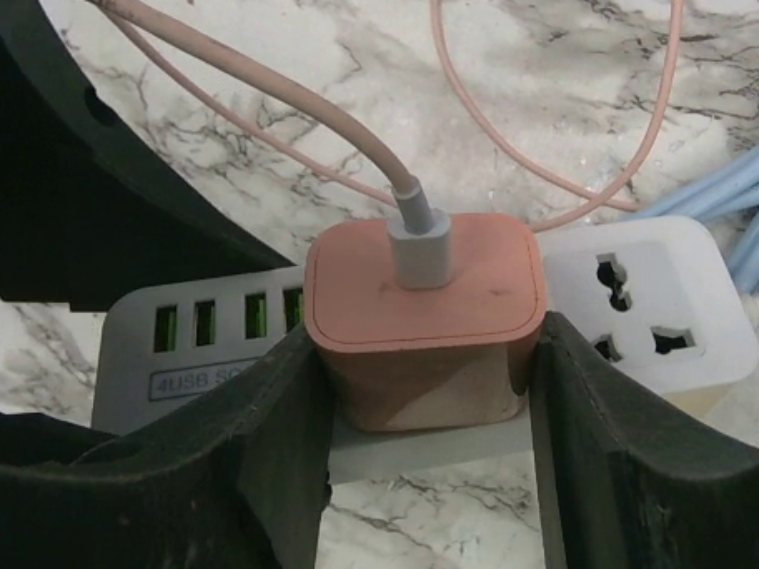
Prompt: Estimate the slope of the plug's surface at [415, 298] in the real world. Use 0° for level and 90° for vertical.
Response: 32 deg

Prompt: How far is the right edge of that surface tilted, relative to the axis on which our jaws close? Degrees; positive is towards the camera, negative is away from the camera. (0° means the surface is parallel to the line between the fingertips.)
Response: -1

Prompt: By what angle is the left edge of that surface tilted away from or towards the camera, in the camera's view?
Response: away by 5 deg

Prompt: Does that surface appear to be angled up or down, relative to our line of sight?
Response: up

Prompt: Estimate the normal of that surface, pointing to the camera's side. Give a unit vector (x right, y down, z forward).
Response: [-0.13, -0.49, -0.86]

